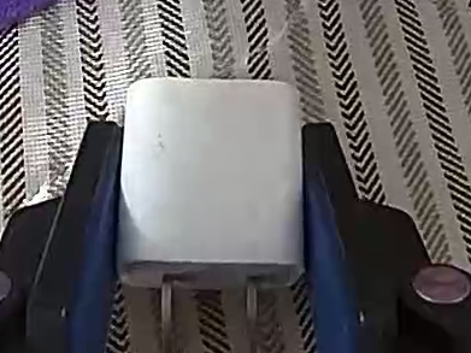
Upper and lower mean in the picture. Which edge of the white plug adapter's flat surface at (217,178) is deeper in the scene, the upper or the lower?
The upper edge.
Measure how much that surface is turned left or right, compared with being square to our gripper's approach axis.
0°.
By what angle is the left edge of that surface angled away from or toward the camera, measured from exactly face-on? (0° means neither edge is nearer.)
1° toward the camera.
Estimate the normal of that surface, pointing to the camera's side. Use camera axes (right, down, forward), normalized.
[0.05, -0.15, -0.99]
